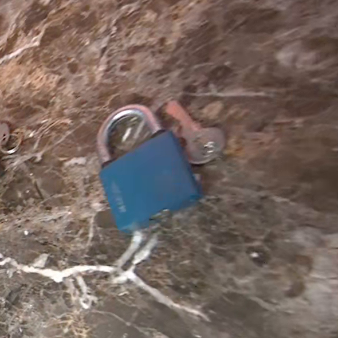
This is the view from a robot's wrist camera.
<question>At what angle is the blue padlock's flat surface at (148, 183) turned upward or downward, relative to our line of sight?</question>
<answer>Upward by 17°</answer>
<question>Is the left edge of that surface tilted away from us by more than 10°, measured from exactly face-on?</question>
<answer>Yes</answer>
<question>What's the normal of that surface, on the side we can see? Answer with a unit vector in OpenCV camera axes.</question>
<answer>x=-0.27, y=-0.31, z=-0.91</answer>
